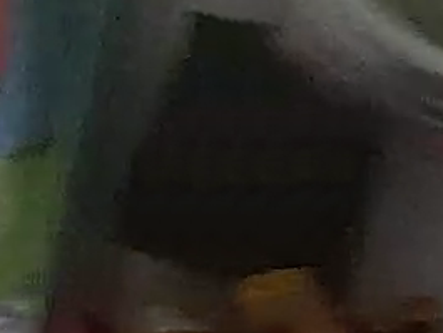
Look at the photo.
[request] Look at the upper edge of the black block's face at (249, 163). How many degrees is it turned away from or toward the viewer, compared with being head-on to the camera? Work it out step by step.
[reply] Normal (right, down, forward): x=-0.30, y=-0.10, z=-0.95
Result: 6 deg away from the viewer
